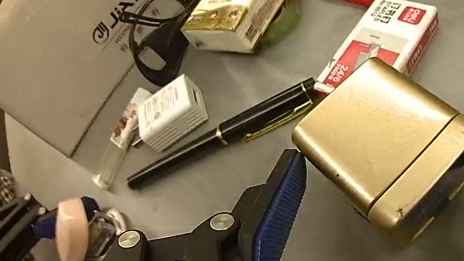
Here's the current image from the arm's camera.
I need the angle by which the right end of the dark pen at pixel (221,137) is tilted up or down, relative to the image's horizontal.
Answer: up by 26 deg
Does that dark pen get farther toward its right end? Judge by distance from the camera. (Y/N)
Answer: N
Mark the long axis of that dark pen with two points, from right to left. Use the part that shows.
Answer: (319,90) and (126,183)
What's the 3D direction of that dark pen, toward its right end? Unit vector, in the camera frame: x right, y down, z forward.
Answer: x=0.84, y=-0.40, z=-0.35
